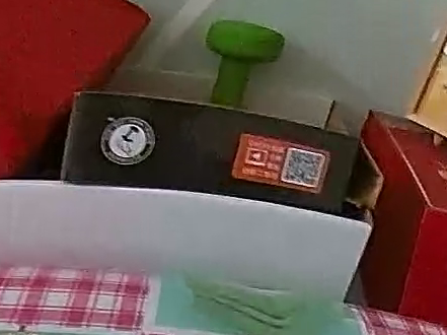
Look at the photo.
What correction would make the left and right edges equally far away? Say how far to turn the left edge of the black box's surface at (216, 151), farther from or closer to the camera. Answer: turn it 8 degrees farther from the camera
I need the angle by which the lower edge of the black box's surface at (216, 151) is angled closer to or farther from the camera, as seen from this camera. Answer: 2 degrees farther from the camera
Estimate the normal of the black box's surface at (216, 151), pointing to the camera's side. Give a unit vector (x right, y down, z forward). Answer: (0.15, 0.05, -0.99)
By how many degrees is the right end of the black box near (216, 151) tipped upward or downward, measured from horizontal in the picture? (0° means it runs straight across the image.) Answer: 9 degrees downward
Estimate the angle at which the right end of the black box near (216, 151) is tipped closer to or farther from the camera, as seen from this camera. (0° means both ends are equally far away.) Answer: 9 degrees farther from the camera
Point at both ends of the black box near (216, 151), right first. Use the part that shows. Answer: (366, 184) and (63, 134)
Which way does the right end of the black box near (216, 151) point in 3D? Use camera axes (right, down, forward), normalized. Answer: (0.97, 0.20, 0.16)
